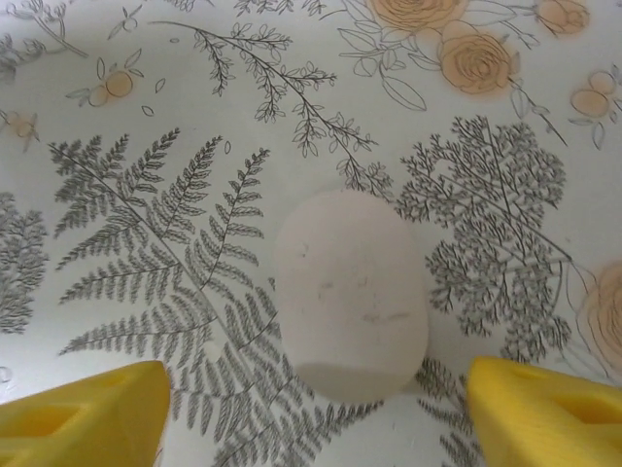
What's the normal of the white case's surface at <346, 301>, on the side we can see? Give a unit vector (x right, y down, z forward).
x=-0.10, y=-0.27, z=-0.96
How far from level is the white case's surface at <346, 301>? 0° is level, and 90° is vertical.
1 degree
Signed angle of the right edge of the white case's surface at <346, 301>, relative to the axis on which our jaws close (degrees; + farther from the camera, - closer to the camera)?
-5
